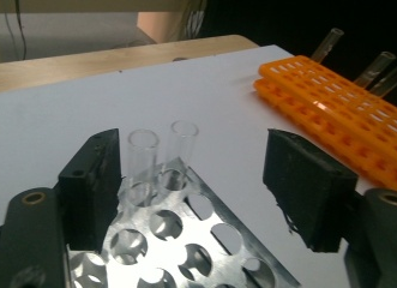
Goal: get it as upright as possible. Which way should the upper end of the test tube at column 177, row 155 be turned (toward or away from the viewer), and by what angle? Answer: Turn it 3° toward the viewer.
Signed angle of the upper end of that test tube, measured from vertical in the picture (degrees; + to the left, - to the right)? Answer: -11
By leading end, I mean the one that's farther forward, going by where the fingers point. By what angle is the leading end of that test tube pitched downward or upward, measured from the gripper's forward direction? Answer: 67° down.
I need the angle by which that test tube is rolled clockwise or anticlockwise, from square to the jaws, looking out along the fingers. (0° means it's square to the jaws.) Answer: 8° clockwise.
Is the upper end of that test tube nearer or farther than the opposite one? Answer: Nearer.
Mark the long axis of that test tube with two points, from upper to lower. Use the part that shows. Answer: column 184, row 121 and column 170, row 190
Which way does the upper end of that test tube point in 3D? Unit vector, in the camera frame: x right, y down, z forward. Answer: [0.20, -0.76, -0.62]
